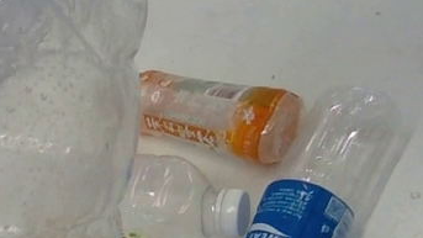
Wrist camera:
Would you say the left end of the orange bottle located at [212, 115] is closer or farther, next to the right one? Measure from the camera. Farther
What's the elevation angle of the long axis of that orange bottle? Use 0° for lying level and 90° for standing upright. 1°
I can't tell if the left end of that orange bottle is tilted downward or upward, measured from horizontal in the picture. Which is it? Upward
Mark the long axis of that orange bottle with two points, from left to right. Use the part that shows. [135, 97] and [296, 134]
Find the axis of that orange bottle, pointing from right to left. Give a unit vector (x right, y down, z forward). (-0.83, -0.23, 0.50)
